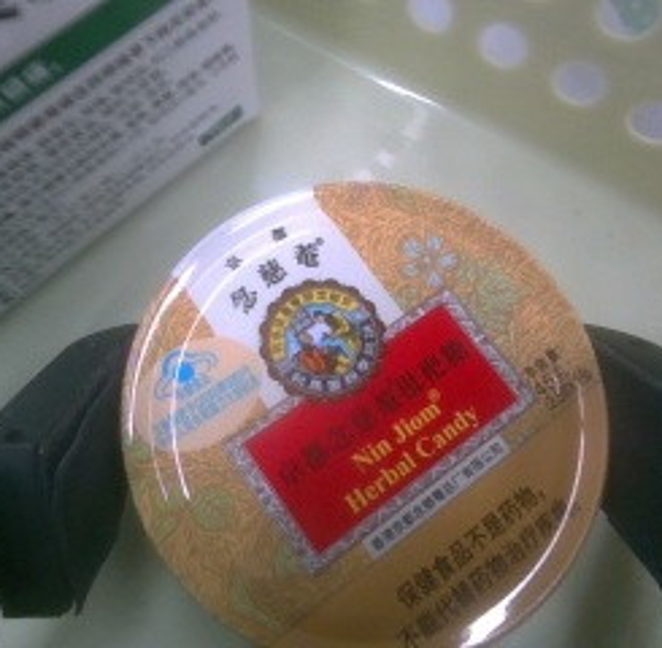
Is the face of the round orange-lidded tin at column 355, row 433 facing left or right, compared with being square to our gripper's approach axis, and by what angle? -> 3 degrees right
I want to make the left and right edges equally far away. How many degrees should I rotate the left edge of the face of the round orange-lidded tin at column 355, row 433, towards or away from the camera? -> turn it 8 degrees away from the camera
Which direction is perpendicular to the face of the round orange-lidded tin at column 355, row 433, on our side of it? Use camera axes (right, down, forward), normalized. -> [0.10, -0.26, -0.96]
